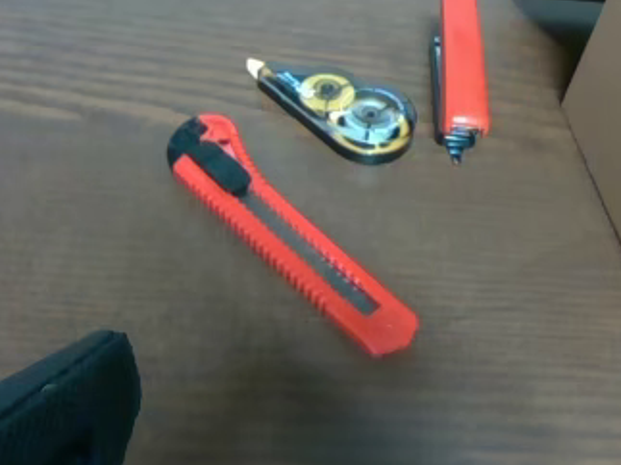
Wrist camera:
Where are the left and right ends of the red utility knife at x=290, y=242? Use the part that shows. x=175, y=132 and x=403, y=349
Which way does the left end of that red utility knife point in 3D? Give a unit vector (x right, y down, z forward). [-0.67, -0.63, 0.40]
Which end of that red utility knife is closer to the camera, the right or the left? Right
